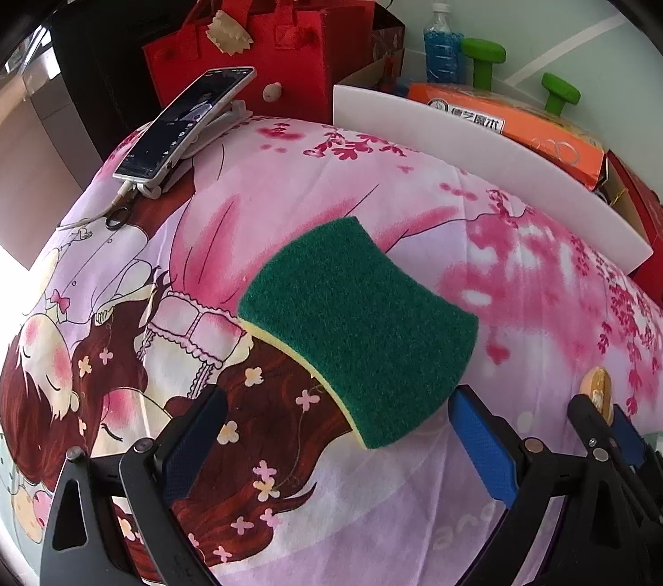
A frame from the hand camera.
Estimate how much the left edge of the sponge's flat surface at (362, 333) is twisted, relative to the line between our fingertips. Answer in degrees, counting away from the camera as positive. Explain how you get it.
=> Normal (right, down, forward): [0.01, -0.44, -0.90]
Line between the fingertips: [1.00, 0.01, 0.00]
Result: -1
